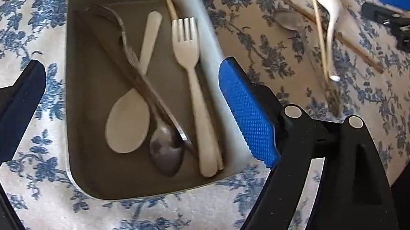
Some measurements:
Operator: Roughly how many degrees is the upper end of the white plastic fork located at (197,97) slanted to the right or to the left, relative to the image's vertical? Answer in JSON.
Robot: {"direction": "left", "degrees": 13}
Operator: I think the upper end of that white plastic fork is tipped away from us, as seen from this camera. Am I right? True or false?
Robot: true
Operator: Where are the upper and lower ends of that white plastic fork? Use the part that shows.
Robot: (177,19) and (213,176)
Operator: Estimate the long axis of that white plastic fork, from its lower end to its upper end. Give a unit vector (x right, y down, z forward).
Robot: [-0.23, -0.95, 0.21]
